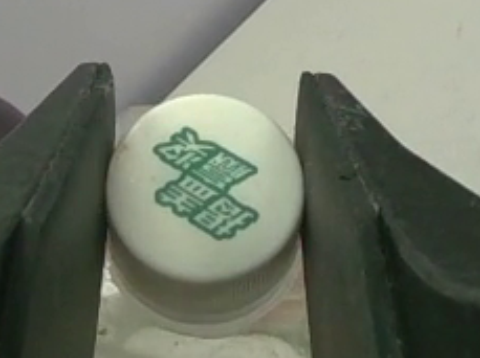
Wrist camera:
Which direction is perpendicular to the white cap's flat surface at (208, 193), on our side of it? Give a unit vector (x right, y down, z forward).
[0.00, -0.44, -0.90]
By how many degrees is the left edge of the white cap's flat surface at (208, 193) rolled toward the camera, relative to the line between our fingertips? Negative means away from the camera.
-1
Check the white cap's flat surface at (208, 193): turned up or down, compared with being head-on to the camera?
up
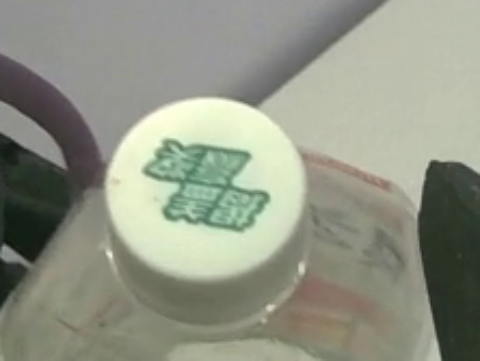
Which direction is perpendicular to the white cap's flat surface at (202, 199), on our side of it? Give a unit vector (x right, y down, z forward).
[0.02, -0.32, -0.95]
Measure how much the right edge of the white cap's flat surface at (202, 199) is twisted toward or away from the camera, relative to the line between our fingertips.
0°
